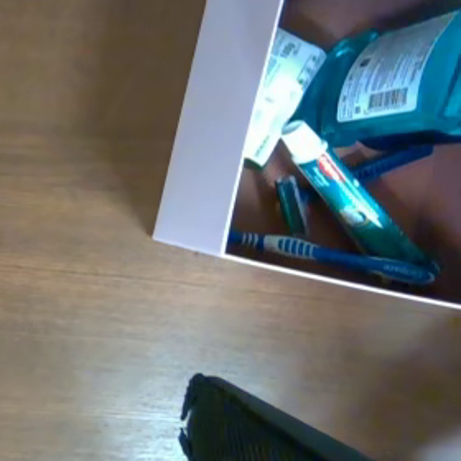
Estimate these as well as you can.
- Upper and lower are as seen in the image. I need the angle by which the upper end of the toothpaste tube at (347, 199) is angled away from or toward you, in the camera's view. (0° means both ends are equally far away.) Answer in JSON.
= {"direction": "toward", "degrees": 30}
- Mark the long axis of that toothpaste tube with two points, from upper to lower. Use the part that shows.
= (284, 126) and (418, 280)
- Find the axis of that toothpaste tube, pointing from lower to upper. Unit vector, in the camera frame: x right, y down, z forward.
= (-0.56, -0.70, -0.44)
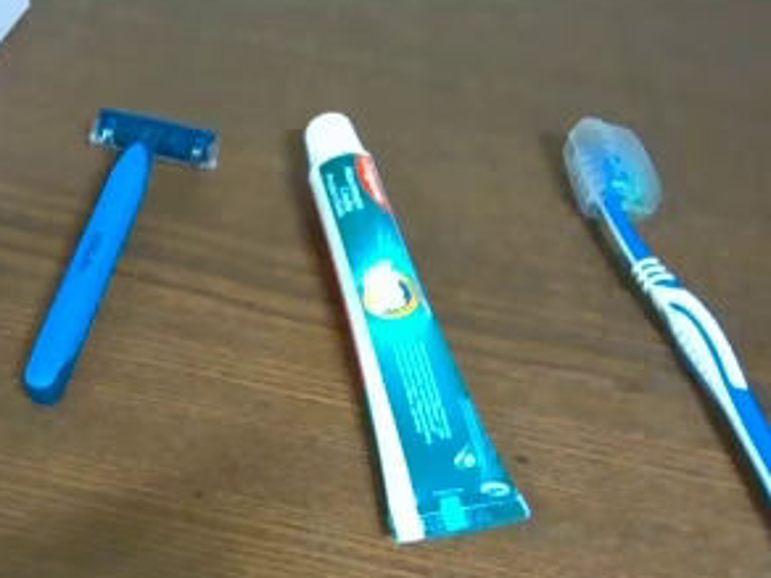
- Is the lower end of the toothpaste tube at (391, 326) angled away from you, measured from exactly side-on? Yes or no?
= No
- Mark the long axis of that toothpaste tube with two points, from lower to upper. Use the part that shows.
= (458, 538) and (323, 115)
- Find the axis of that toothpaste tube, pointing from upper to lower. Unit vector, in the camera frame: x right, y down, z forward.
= (0.27, 0.81, -0.52)
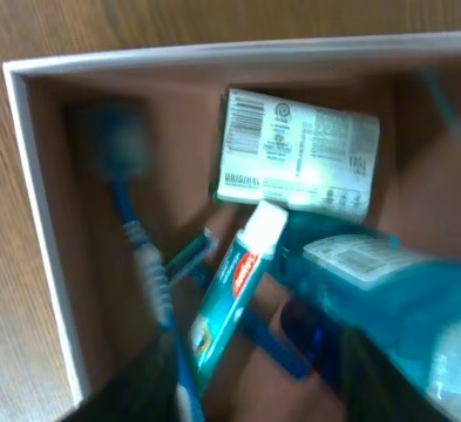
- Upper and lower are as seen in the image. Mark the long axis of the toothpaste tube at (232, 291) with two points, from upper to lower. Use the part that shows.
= (273, 205) and (187, 385)
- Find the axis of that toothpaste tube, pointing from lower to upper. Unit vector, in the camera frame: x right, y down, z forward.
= (0.43, -0.90, -0.05)
